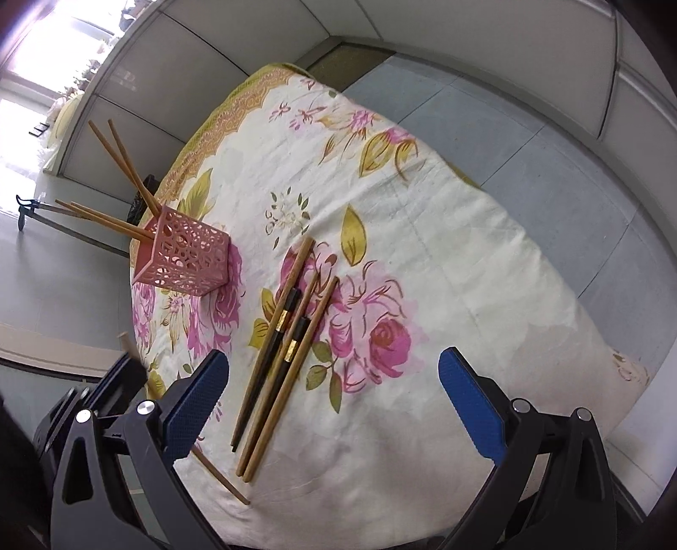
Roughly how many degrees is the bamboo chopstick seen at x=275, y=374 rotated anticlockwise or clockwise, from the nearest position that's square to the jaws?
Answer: clockwise by 22°
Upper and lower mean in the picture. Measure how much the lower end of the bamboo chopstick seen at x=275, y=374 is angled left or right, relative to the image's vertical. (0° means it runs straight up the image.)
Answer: left by 20°
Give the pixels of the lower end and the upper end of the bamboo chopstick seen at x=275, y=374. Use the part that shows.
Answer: x=239, y=476 and x=315, y=271
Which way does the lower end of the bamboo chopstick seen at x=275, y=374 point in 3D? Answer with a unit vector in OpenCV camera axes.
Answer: x=-0.37, y=0.93, z=-0.05
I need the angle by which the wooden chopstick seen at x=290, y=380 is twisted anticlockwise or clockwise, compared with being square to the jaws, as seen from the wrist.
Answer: clockwise by 24°
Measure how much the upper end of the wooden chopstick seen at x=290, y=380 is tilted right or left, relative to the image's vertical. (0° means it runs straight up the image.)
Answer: right by 24°
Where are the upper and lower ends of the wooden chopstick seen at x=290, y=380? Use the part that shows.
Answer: x=335, y=276 and x=245, y=482
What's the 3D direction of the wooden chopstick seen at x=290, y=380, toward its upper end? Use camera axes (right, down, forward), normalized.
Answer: x=0.40, y=-0.92, z=0.03
